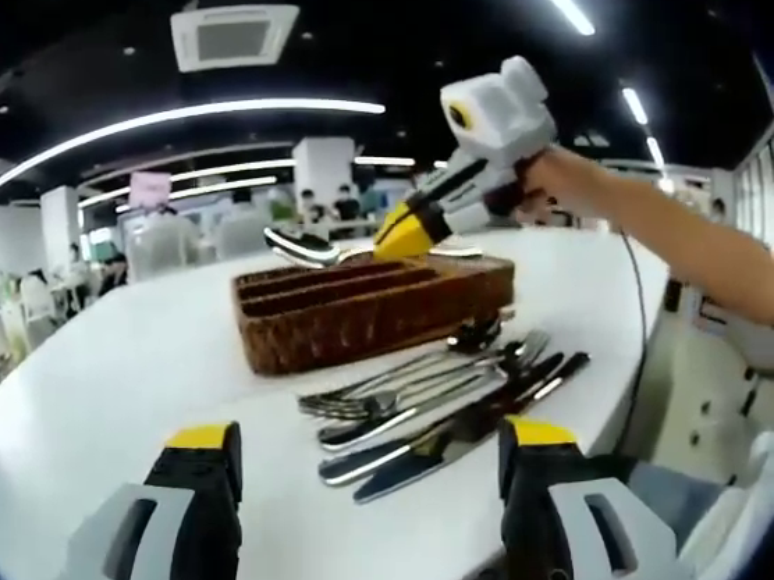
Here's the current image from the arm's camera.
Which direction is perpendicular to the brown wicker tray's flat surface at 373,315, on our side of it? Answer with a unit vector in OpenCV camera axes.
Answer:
x=0.51, y=0.09, z=-0.86
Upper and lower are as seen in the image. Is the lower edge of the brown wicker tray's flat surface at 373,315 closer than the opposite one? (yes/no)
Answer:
No.
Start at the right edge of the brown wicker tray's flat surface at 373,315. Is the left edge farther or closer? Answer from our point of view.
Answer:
Closer.
